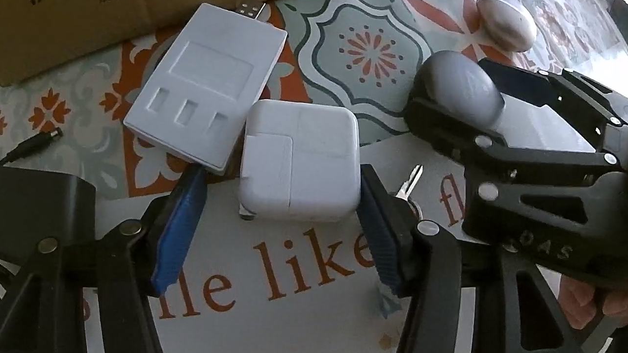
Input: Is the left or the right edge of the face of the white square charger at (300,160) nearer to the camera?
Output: Left
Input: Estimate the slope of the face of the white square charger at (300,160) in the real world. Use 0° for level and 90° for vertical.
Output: 1°
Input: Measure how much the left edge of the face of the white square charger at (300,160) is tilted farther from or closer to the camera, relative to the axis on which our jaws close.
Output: 5° closer
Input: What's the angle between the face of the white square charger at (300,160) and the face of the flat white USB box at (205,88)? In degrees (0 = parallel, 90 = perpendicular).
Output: 2°
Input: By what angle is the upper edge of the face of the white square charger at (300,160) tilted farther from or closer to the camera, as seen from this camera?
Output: 17° farther
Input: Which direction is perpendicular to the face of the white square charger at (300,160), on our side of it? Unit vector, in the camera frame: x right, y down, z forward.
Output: (0.21, -0.24, -0.95)
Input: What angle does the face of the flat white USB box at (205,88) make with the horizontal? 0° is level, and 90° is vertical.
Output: 1°
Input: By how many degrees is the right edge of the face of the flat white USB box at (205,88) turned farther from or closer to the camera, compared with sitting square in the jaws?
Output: 6° farther
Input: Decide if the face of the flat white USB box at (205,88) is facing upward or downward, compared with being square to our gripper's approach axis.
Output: Up
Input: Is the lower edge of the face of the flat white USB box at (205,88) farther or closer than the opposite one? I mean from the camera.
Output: Closer
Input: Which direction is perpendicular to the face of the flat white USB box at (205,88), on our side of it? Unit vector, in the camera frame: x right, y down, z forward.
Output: (0.22, -0.20, -0.95)
